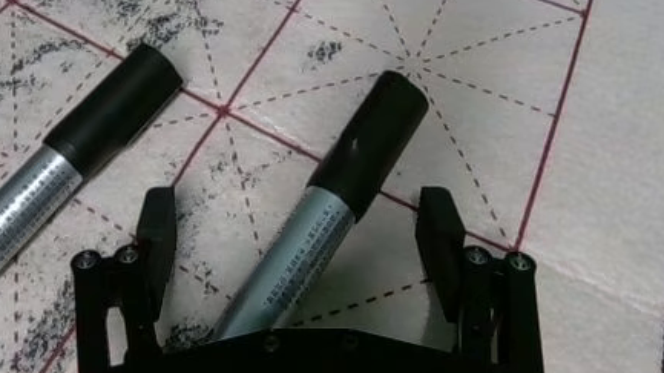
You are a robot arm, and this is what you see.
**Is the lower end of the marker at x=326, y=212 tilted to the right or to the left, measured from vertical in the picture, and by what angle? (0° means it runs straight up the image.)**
Left by 34 deg.

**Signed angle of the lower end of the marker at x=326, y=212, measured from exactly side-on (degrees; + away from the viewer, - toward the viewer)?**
-12

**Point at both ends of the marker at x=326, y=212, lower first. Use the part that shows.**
x=231, y=355 and x=413, y=83

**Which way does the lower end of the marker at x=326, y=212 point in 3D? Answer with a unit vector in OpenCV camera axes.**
(-0.56, 0.80, -0.23)

